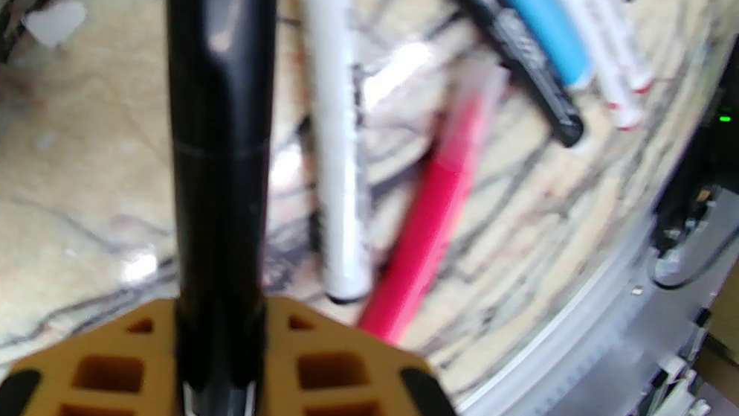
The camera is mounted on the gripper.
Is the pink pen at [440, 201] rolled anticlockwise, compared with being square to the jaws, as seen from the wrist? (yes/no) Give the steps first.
Ends: upper [486, 58]; lower [377, 338]
Axis, lower to upper (right, down, forward): x=0.33, y=-0.90, z=-0.28
Fingers: x=-0.28, y=-0.67, z=0.68
Result: no
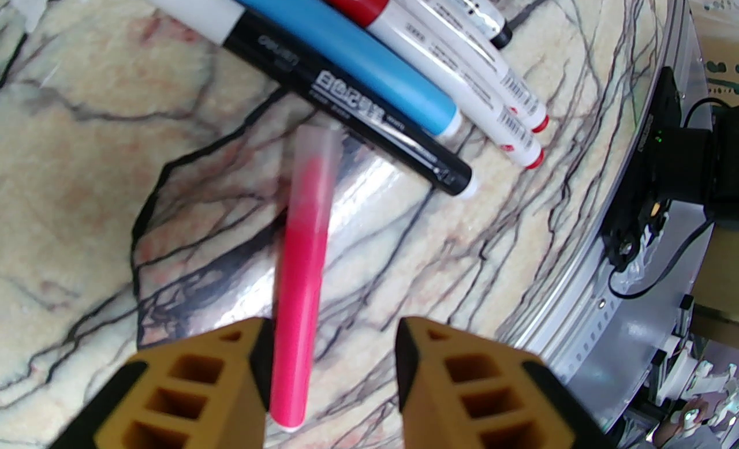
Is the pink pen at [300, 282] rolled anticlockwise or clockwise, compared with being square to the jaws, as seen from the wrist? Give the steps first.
Ends: upper [321, 126]; lower [283, 430]
Axis, lower to upper (right, down, forward): x=0.14, y=-0.97, z=-0.19
Fingers: x=-0.11, y=-0.63, z=0.77
Result: clockwise
